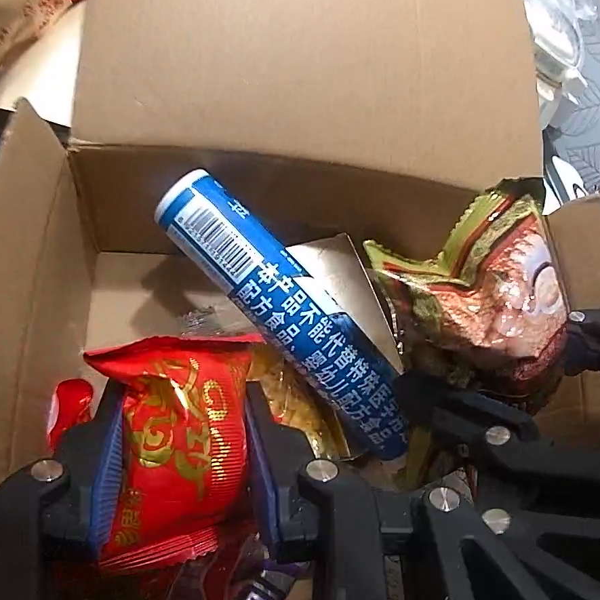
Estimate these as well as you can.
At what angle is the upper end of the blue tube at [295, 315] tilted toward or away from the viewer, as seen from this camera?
8° toward the viewer.
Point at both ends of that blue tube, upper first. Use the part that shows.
[171, 186] and [412, 449]
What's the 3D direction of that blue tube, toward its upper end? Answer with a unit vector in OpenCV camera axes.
x=-0.68, y=-0.73, z=-0.09
